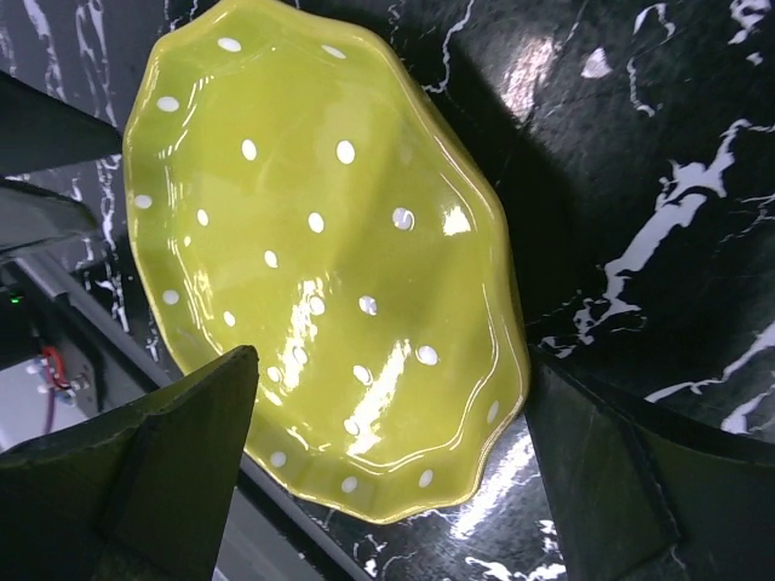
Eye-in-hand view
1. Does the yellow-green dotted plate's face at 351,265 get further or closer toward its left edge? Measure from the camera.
Further
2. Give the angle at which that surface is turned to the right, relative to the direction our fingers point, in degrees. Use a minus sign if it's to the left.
-37
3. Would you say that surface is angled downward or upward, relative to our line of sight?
Downward
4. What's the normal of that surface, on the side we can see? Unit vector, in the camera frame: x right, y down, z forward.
x=-0.57, y=0.33, z=-0.75
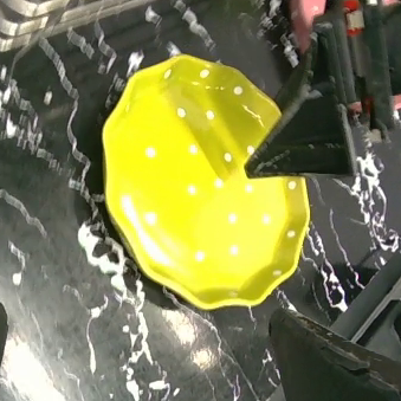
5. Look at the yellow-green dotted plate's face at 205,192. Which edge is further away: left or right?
The right edge
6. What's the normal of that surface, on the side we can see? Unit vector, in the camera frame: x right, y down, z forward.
x=0.57, y=-0.21, z=-0.80
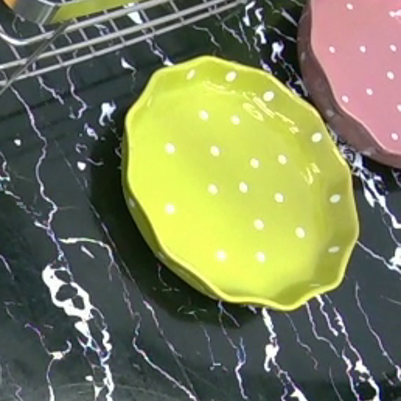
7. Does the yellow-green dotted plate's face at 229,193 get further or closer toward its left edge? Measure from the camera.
Closer
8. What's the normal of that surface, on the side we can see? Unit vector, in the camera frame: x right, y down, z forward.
x=0.61, y=-0.41, z=-0.68
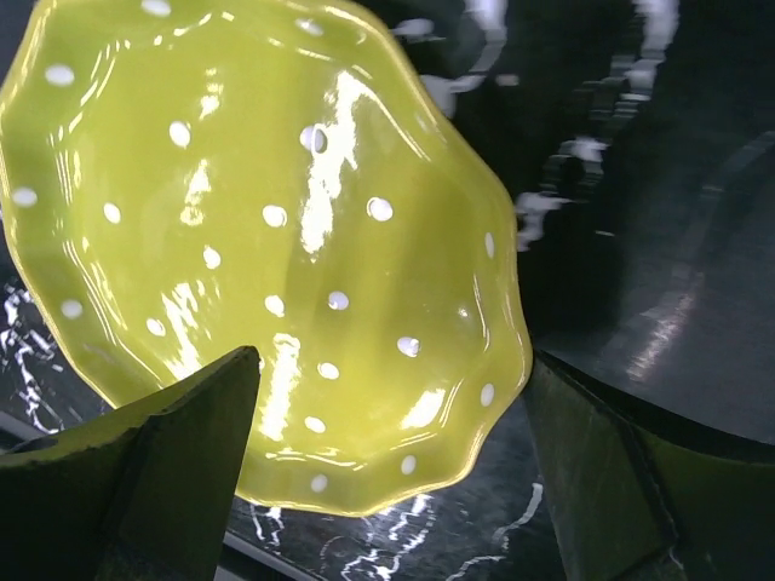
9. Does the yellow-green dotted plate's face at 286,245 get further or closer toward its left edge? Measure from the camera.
Further
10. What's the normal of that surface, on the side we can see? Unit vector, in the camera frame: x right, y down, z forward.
x=-0.30, y=0.41, z=-0.86
